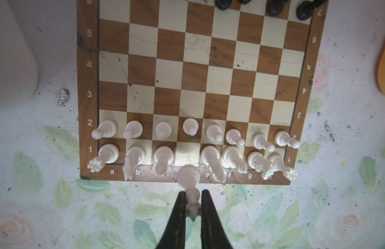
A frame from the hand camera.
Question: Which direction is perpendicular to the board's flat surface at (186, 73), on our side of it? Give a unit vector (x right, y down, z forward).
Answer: x=0.10, y=0.19, z=-0.98

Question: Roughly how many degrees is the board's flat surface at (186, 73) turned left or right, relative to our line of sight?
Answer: 3 degrees right

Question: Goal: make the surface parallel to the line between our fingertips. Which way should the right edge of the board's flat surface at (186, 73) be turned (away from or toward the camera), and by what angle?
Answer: turn it 6 degrees toward the camera

